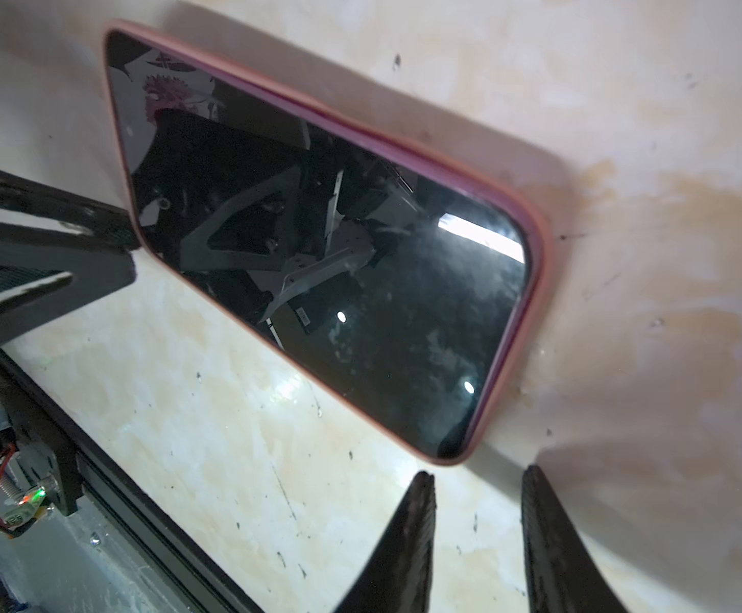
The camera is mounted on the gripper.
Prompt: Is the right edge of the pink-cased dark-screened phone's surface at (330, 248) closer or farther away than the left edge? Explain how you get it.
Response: Normal (right, down, forward): x=-0.64, y=0.31, z=-0.70
Result: closer

